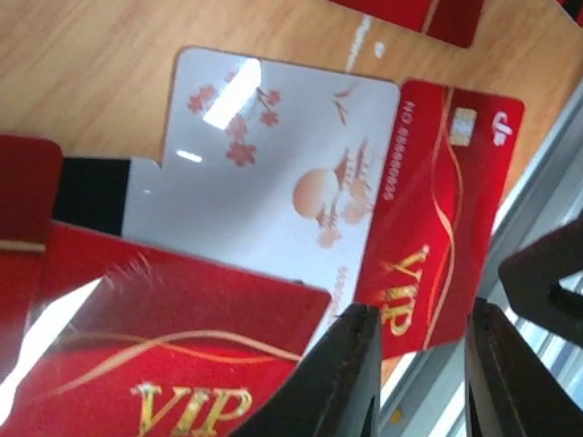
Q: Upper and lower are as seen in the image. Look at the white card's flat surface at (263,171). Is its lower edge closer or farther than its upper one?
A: Farther
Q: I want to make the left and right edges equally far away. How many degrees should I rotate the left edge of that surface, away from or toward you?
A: Turn it 26 degrees away from me
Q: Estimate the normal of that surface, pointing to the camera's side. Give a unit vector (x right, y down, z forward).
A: x=0.47, y=0.37, z=-0.80
